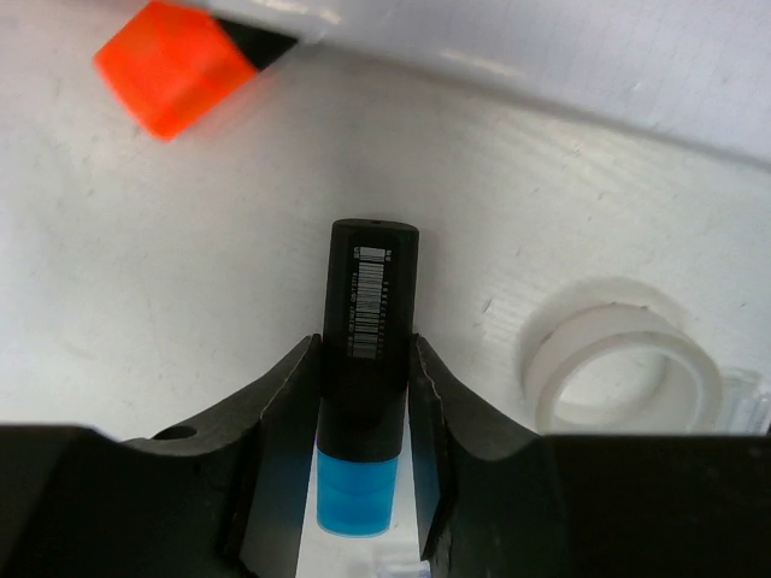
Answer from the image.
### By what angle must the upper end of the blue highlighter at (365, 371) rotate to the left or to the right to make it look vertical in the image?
Turn it left by 6°

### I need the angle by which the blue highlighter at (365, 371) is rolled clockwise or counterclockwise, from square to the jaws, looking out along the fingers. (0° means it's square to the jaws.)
CW by 7°

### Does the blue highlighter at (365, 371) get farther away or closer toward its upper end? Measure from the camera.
Closer

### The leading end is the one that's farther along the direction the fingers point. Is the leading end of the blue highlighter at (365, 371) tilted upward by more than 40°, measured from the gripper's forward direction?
Yep

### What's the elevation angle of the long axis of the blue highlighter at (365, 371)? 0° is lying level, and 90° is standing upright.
5°

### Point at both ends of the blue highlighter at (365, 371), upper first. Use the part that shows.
(380, 221) and (349, 536)

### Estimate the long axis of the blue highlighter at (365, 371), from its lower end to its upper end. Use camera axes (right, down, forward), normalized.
[0.10, -0.96, -0.27]

